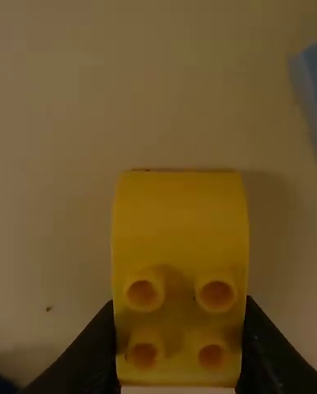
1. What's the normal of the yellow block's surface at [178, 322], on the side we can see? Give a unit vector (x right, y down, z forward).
x=-0.06, y=0.15, z=-0.99
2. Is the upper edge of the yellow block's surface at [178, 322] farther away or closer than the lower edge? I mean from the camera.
Closer
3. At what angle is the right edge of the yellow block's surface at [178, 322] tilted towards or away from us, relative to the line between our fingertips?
0 deg
